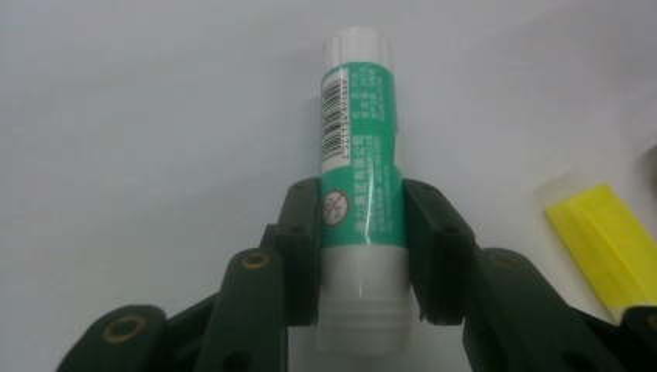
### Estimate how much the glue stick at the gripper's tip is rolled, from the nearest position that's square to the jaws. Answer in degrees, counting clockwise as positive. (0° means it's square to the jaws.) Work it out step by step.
Ends: upper 357,27; lower 367,354
Axis, lower to upper (right, down, forward): (-0.01, -0.97, 0.22)
Fingers: (0.00, -0.30, 0.95)
Result: 0

